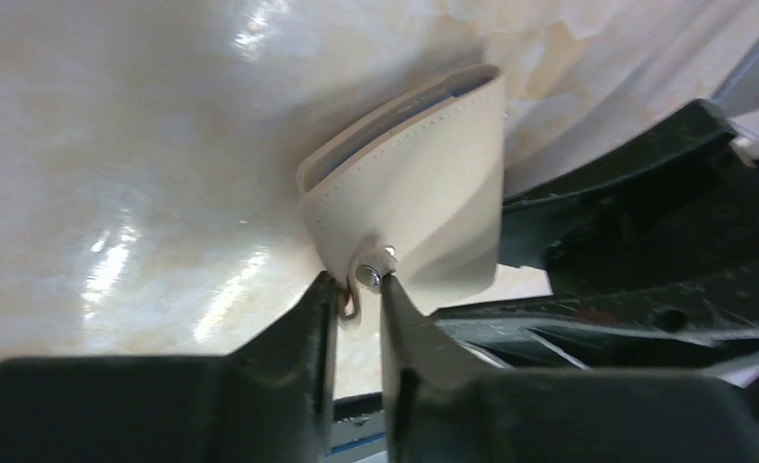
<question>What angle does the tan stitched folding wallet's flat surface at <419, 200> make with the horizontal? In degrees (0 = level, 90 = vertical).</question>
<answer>10°</answer>
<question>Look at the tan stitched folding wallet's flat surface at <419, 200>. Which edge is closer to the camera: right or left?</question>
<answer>left</answer>
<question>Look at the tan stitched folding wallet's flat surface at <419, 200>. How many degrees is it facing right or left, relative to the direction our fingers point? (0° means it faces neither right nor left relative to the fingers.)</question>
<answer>27° right</answer>
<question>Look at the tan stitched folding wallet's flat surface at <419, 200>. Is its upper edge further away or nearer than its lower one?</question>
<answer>nearer</answer>
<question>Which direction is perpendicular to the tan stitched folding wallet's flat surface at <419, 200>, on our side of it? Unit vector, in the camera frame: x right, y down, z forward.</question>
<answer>x=0.48, y=0.58, z=-0.66</answer>
